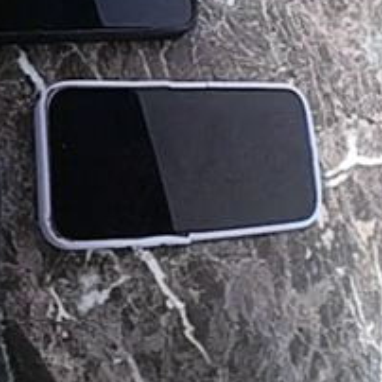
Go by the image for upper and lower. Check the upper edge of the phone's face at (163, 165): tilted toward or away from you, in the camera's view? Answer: away from me
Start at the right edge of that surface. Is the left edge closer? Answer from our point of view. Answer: yes
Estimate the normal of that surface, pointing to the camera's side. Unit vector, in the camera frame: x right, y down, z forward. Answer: (0.48, -0.14, -0.87)
